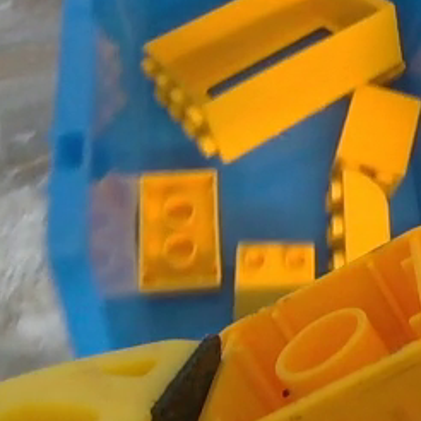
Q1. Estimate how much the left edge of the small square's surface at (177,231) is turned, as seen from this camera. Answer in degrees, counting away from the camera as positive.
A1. 6

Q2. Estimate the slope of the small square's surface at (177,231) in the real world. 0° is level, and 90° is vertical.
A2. 2°

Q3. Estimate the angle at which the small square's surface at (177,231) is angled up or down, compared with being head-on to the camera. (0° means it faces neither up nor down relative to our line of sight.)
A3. up by 14°

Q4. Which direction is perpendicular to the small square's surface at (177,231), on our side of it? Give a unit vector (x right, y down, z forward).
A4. [-0.05, -0.26, -0.96]

